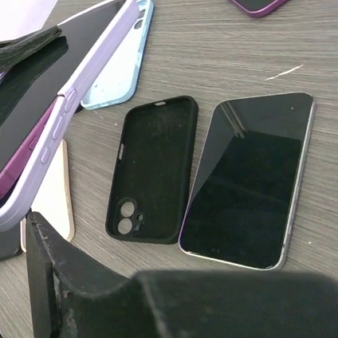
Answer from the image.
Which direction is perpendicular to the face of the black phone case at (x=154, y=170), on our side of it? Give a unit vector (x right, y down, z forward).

x=-0.44, y=-0.40, z=-0.81

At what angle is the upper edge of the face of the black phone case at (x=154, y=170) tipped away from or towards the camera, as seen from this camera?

away by 26 deg

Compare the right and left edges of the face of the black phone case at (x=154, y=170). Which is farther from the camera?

left

